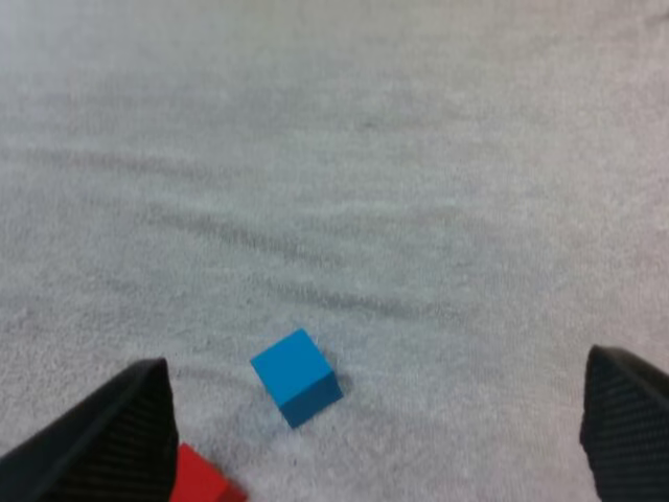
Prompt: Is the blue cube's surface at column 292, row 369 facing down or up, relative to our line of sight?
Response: up

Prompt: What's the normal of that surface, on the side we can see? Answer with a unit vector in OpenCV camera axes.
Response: [-0.16, -0.56, -0.81]

